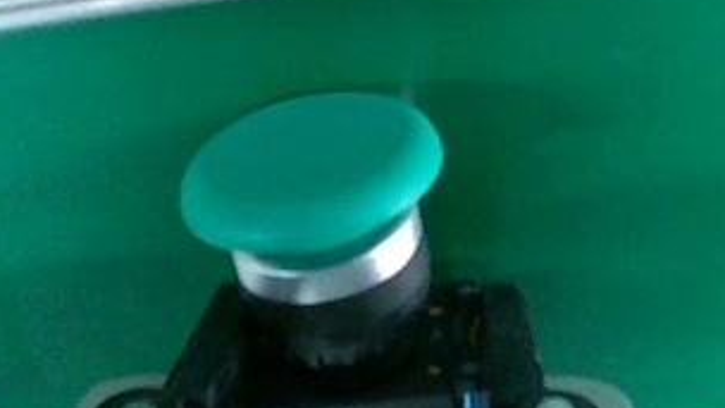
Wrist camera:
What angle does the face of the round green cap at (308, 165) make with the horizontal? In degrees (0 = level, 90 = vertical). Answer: 77 degrees
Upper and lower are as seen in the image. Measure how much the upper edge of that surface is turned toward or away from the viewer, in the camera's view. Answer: away from the viewer by 53 degrees
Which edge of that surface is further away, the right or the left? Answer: the left edge
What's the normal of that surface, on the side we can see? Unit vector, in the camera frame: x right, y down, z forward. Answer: (-0.13, -0.76, -0.64)
